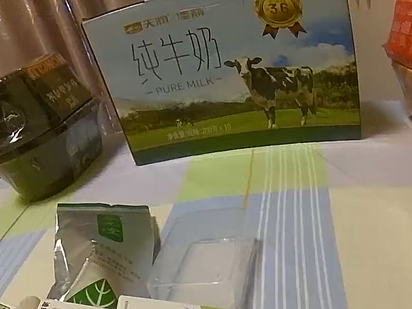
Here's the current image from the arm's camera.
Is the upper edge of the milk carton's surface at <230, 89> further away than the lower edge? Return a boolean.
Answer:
false
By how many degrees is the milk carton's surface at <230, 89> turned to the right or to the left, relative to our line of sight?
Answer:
left by 2°
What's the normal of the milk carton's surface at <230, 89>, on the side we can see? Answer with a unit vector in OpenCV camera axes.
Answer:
[-0.09, 0.40, -0.91]
